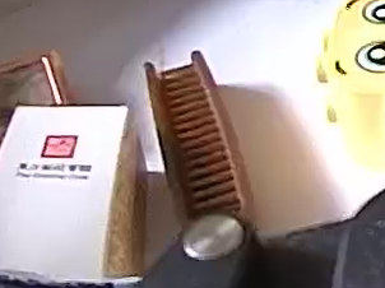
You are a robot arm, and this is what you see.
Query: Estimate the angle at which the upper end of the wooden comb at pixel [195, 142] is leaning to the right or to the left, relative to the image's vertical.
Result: Left by 16 degrees.
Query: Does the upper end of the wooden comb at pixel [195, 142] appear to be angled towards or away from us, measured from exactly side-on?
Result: Away.
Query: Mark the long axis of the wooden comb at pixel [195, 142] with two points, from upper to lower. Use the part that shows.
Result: [172, 57] and [221, 226]
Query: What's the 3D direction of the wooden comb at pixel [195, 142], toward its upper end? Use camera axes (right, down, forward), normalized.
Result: (-0.15, -0.58, 0.80)
